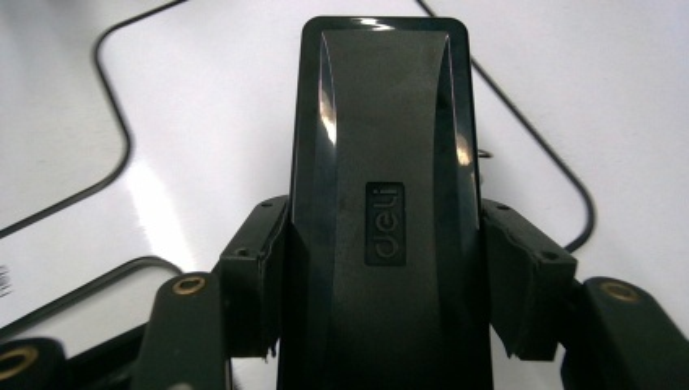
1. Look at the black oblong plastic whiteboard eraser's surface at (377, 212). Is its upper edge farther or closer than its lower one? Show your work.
Normal (right, down, forward): (-0.05, -0.26, -0.96)
Result: Farther
